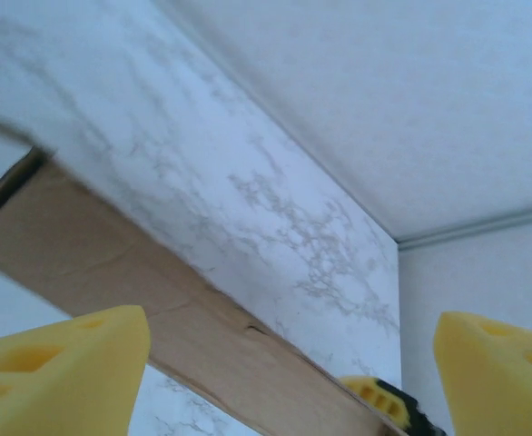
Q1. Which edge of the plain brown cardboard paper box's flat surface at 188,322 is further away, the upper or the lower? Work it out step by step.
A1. Normal (right, down, forward): [0.26, 0.25, -0.93]
Result: lower

